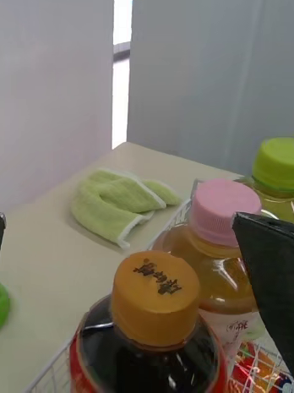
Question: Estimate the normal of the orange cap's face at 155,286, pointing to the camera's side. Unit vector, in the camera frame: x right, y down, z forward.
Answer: (0.13, -0.75, -0.65)

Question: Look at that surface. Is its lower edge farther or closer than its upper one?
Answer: closer

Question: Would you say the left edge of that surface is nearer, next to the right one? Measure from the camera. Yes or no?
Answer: yes

